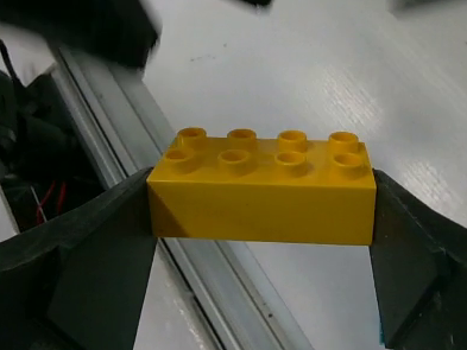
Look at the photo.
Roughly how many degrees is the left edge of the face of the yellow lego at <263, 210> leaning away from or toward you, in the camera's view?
6° away from me
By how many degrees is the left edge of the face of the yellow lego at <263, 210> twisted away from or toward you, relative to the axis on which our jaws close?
3° away from me
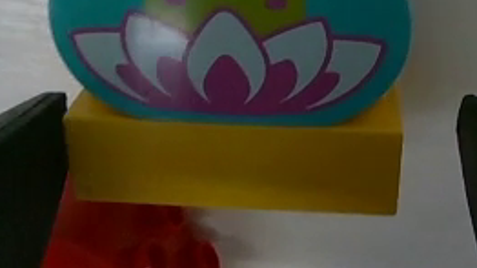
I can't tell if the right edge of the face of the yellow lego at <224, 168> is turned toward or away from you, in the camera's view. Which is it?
toward me
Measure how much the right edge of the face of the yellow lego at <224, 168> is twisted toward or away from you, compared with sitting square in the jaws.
4° toward me
